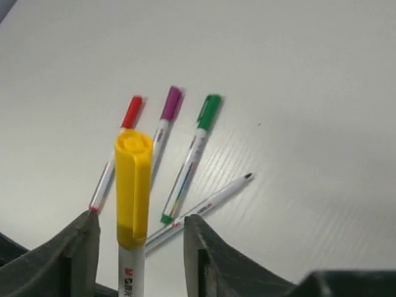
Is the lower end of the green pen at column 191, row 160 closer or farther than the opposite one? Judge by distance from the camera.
Closer.
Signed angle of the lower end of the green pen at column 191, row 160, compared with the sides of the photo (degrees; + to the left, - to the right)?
21
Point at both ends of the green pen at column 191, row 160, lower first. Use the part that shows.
column 166, row 224 and column 216, row 94
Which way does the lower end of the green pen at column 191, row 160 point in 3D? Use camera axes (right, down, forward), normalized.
(-0.33, 0.90, -0.29)
